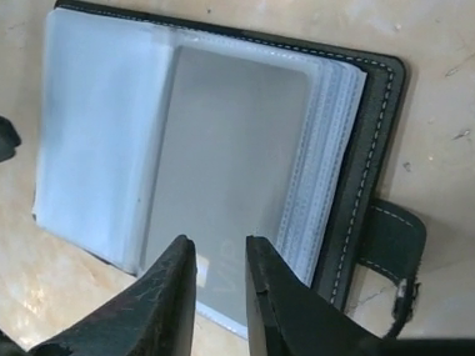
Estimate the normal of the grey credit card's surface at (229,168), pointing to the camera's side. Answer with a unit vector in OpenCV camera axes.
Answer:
(-0.59, 0.07, -0.81)
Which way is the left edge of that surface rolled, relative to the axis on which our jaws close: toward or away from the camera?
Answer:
Away from the camera
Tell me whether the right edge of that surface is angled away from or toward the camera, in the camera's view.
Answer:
Toward the camera
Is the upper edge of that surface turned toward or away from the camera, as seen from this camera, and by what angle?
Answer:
Toward the camera by 4°
